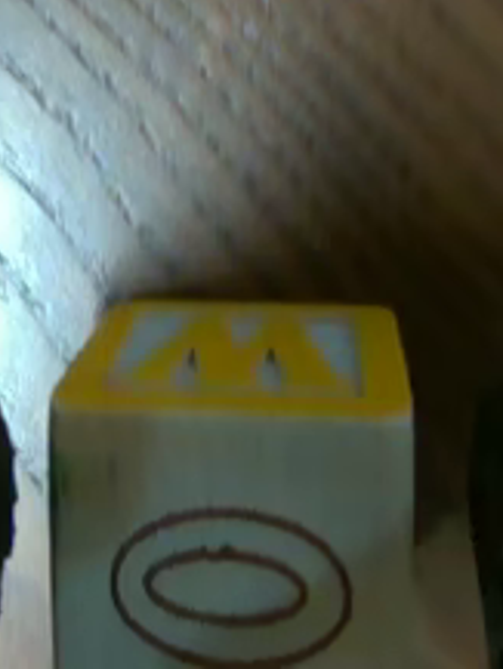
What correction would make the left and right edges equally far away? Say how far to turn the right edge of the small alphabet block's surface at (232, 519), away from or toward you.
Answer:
Turn it away from me by 7 degrees
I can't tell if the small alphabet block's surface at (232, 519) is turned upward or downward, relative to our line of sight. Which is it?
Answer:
Down
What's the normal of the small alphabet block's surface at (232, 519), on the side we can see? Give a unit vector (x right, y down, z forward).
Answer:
[-0.09, 0.31, -0.95]
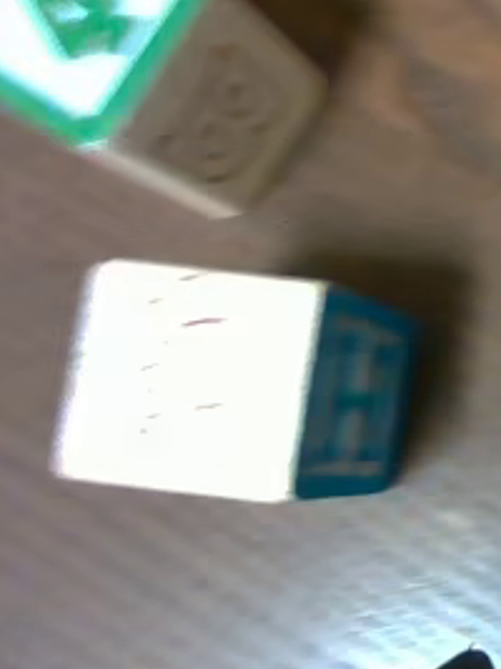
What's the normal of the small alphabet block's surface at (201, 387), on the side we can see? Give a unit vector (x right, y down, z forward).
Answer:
[-0.51, -0.18, -0.84]
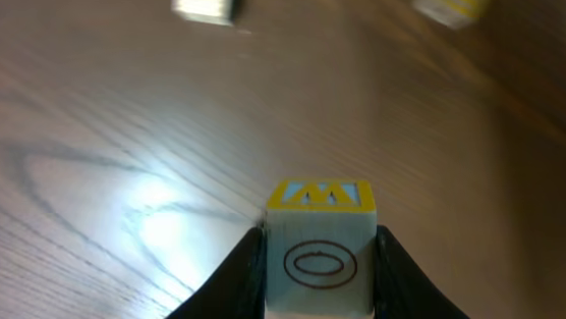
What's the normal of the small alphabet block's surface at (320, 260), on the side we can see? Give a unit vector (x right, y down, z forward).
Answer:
[-0.12, 0.10, -0.99]
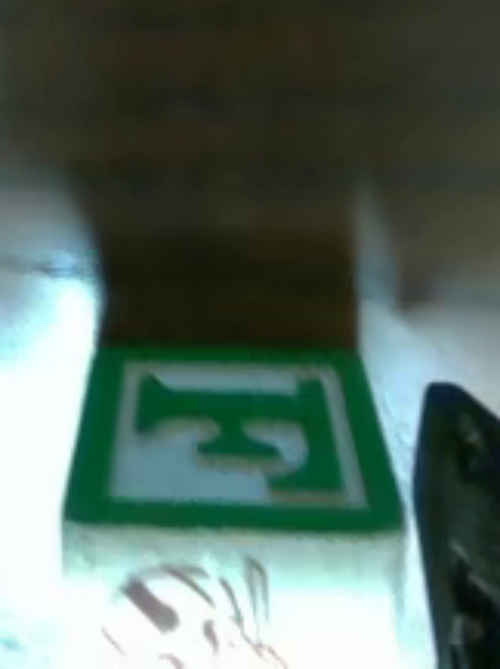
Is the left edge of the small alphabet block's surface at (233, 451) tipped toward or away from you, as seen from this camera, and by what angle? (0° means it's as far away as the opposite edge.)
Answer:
Toward by 3 degrees
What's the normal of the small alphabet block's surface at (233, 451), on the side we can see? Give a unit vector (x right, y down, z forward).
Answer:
[0.04, -0.86, -0.52]
